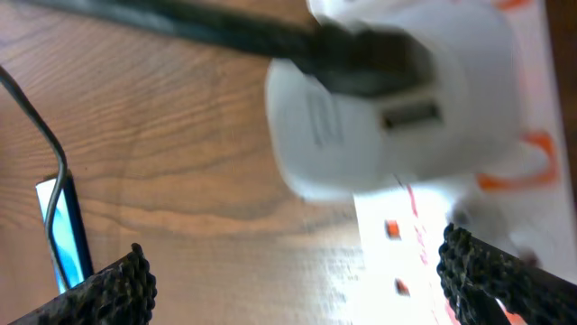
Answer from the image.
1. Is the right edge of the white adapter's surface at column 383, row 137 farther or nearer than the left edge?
nearer
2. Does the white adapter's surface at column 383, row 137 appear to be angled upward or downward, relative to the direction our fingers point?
up
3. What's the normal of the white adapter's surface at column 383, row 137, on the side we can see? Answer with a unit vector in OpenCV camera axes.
(-0.49, 0.19, -0.85)
